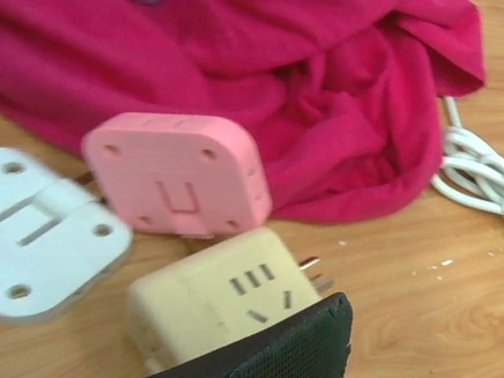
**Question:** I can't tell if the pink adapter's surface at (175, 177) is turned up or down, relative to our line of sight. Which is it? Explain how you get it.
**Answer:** Normal (right, down, forward): (-0.37, 0.53, -0.77)
Result: down

